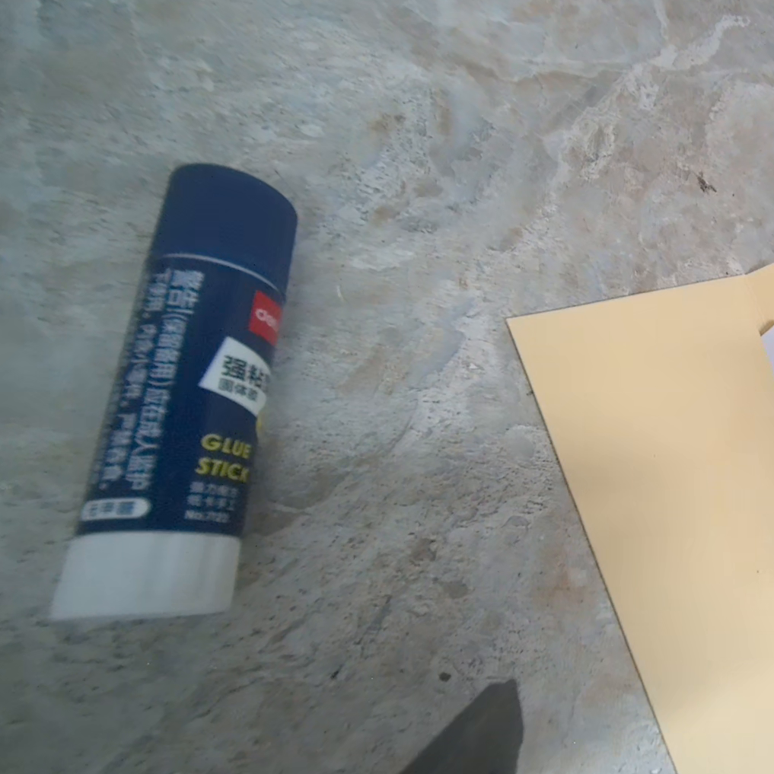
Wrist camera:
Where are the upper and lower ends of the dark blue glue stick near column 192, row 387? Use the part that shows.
column 234, row 169 and column 148, row 618
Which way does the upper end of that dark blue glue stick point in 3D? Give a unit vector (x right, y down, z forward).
[0.08, -0.94, 0.34]
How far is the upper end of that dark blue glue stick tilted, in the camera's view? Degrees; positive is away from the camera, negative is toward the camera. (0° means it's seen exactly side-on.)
20
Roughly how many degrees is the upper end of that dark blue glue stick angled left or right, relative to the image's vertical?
Right by 11°
